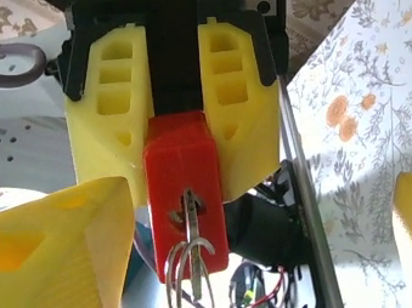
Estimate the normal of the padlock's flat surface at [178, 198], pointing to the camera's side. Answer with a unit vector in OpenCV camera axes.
[0.06, 0.32, -0.94]
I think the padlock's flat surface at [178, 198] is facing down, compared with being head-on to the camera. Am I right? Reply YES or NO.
YES
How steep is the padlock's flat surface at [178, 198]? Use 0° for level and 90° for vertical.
82°
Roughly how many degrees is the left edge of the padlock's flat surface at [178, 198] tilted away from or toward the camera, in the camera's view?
0°
